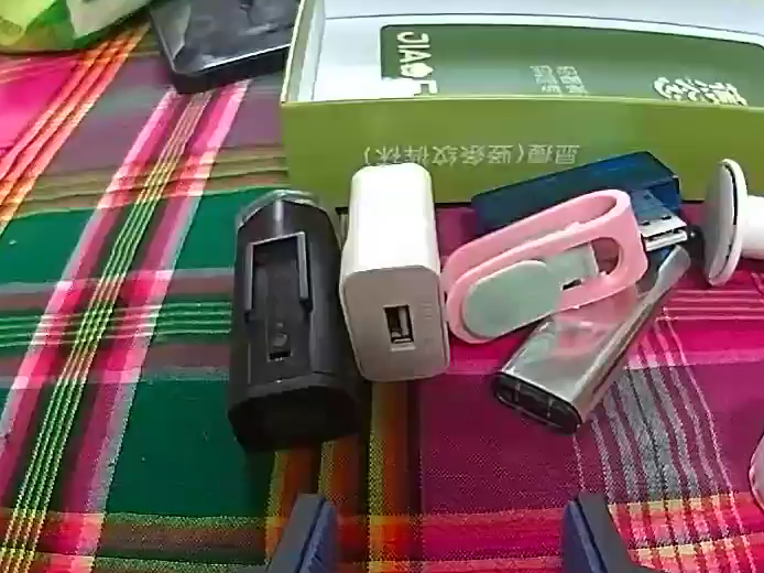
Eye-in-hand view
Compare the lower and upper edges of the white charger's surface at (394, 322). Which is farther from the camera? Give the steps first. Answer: Normal (right, down, forward): x=0.06, y=0.61, z=-0.79
Result: the lower edge
